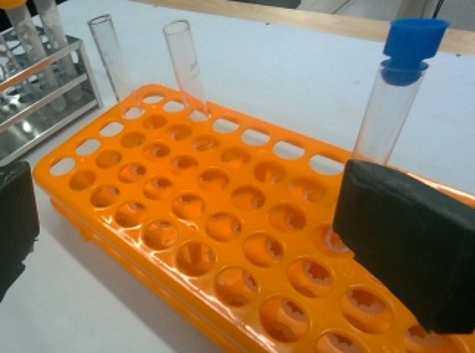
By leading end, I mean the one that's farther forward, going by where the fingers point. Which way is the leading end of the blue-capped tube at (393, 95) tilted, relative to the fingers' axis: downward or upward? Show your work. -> Ends: lower (369, 161); upper (423, 18)
Axis, upper to lower (right, down, forward): [-0.03, 0.75, 0.66]
Fingers: [-0.22, -0.31, 0.93]
Result: down
